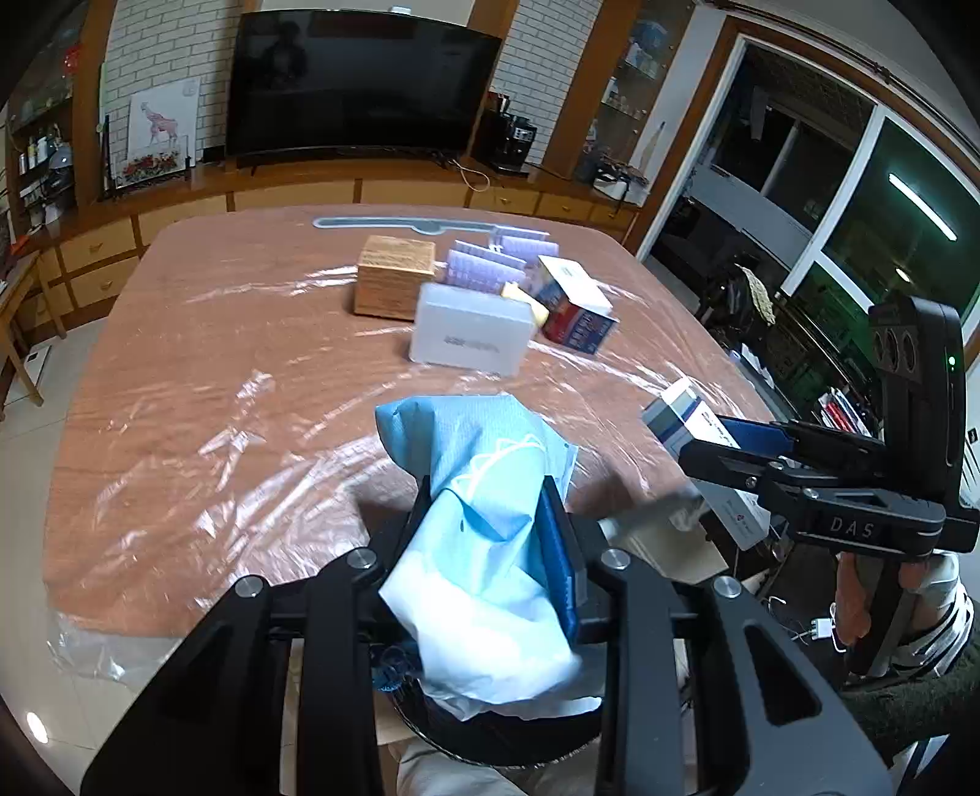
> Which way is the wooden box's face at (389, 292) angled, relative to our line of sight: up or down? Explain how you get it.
Normal (right, down, forward): [0.09, 0.72, -0.69]
Result: down
